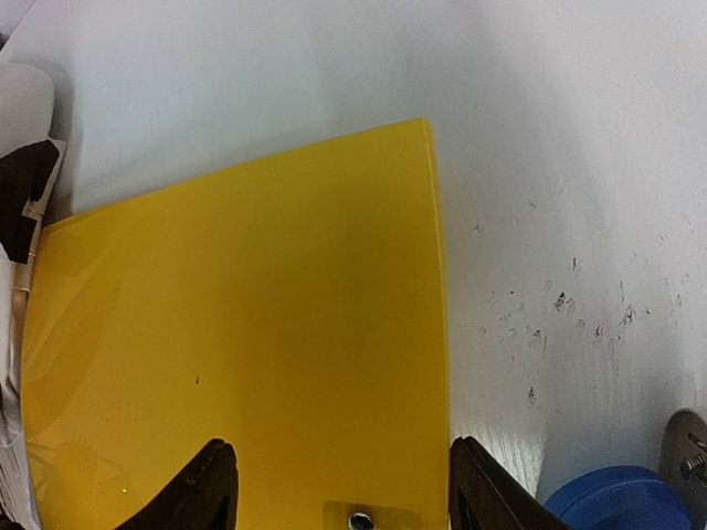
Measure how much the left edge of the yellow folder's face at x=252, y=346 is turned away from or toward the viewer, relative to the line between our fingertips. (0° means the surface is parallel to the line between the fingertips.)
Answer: Away from the viewer by 15 degrees
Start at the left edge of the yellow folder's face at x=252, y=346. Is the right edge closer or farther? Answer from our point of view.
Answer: Closer
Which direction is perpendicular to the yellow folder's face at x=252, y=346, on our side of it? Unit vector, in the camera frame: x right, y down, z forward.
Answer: [-0.23, -0.11, -0.97]
